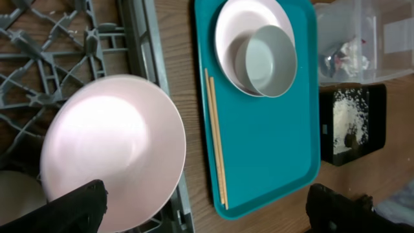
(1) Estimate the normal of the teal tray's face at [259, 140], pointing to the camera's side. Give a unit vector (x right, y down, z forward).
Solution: x=0.50, y=0.06, z=-0.87
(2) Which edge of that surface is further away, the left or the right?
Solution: the right edge
